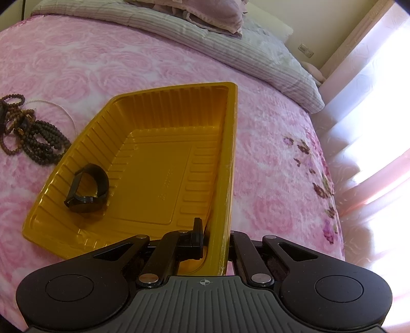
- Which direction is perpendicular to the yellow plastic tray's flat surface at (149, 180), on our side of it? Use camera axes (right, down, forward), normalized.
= x=-0.10, y=-0.68, z=-0.73
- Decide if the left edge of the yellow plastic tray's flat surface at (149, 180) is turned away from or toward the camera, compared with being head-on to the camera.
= Away.
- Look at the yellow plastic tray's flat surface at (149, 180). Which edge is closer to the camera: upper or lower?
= Lower.
